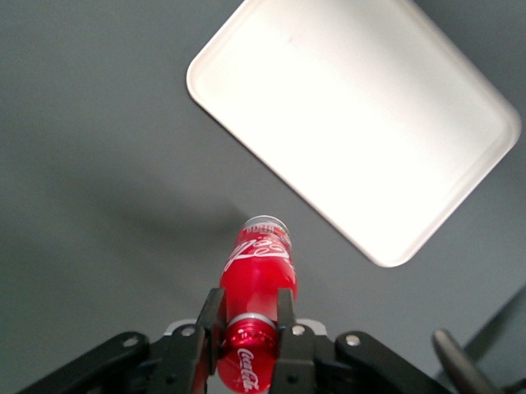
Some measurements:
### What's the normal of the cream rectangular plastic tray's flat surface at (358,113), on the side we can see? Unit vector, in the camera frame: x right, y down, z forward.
(0.06, 0.13, -0.99)

